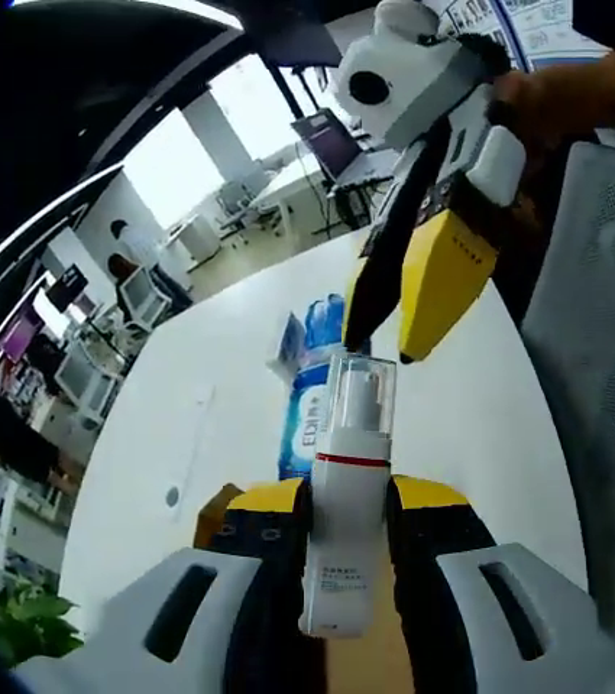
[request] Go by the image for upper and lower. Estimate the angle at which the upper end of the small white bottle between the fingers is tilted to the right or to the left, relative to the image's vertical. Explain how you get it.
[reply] Ends: upper (364, 355); lower (332, 638)
Result: to the right by 6°
